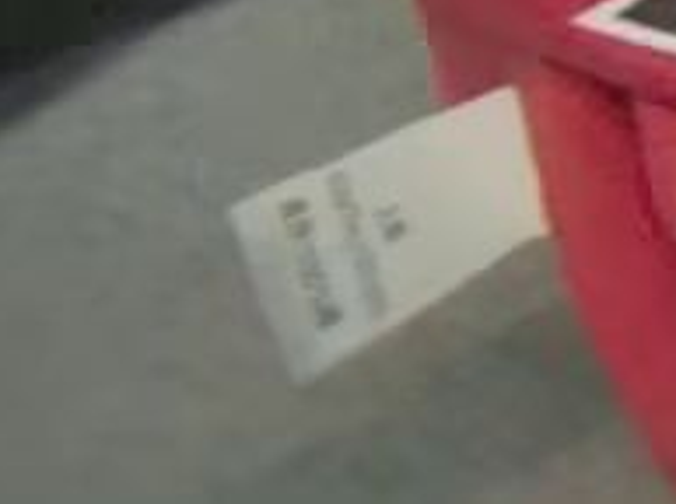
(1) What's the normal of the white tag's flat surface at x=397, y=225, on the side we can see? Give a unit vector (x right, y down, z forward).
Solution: x=-0.65, y=-0.27, z=-0.71
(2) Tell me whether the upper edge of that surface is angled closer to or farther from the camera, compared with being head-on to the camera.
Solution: farther from the camera
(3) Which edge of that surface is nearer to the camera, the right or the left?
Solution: the right edge
